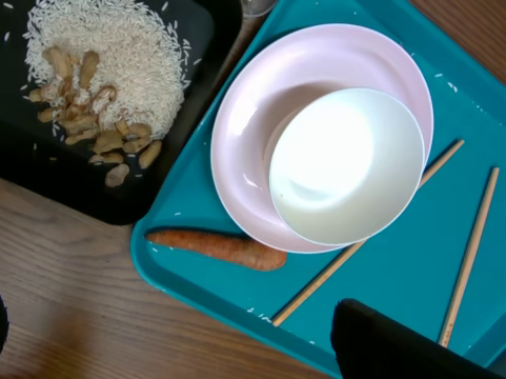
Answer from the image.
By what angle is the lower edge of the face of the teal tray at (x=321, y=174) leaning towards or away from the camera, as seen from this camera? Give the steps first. Normal (right, down, forward): [0.30, 0.33, -0.90]
Result: Away from the camera by 19°
